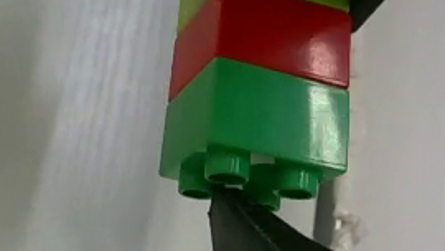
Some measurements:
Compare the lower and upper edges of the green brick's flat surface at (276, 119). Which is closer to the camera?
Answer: the lower edge
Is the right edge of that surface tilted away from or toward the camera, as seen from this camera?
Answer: away from the camera
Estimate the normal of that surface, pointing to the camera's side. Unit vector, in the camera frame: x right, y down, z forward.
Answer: [0.32, -0.28, -0.90]
